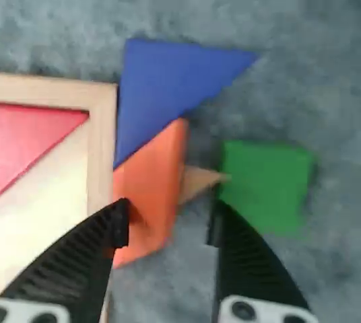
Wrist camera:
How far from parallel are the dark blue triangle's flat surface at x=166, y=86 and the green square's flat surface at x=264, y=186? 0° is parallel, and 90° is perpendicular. 2°
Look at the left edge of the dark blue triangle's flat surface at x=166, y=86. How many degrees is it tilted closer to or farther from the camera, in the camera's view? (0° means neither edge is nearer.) 4° closer
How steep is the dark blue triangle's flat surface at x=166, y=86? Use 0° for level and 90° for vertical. 2°
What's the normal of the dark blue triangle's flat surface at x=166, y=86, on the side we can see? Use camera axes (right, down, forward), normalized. [0.11, 0.28, -0.95]
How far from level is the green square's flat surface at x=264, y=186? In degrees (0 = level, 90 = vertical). 1°
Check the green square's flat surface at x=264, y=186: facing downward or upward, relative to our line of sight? down
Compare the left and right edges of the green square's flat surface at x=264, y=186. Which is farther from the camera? right
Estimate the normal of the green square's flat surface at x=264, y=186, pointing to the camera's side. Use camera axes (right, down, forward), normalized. [0.14, 0.29, -0.95]
